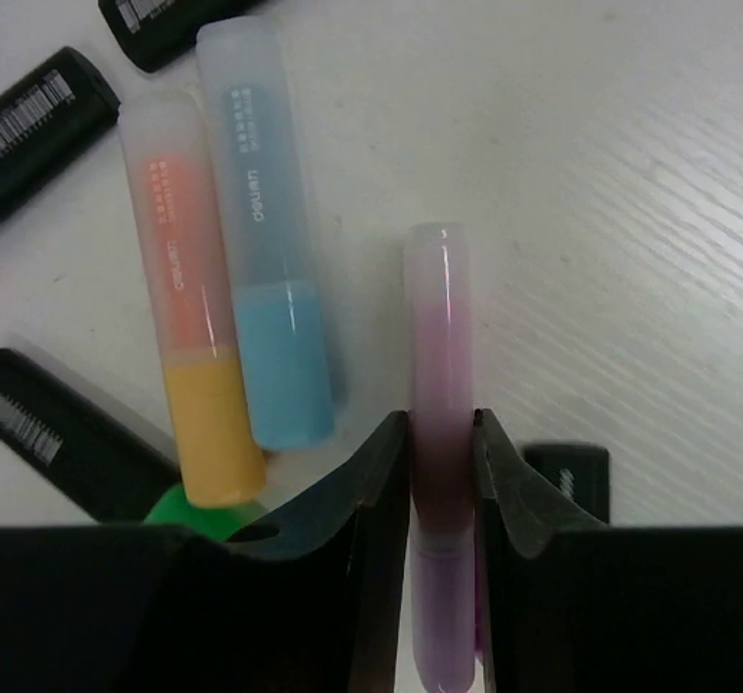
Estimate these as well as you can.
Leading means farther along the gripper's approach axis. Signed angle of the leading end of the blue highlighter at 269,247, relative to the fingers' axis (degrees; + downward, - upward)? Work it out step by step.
Ends: upper 237,17; lower 298,447
Axis, lower to upper (right, down, forward): [-0.14, -0.99, 0.04]
Fingers: [0.10, -0.76, 0.64]
Result: -39
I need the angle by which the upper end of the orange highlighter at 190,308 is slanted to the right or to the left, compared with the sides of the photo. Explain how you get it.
Ends: upper 157,90; lower 222,507
Result: 9 degrees left
